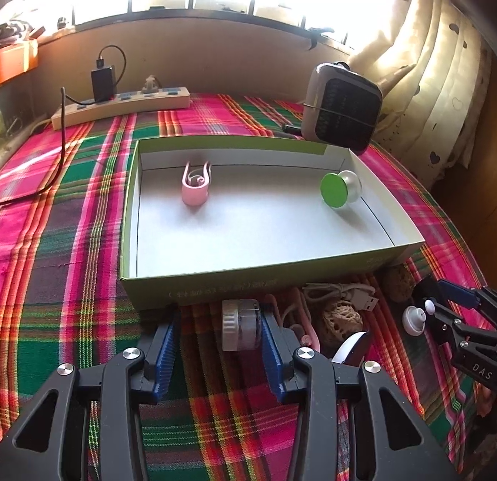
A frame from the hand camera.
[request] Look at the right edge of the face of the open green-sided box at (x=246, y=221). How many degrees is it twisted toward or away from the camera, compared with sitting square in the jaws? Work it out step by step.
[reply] Normal (right, down, forward): x=0.21, y=-0.62, z=-0.75
Line between the fingertips: x=0.99, y=0.01, z=0.15
Result: 5 deg away.
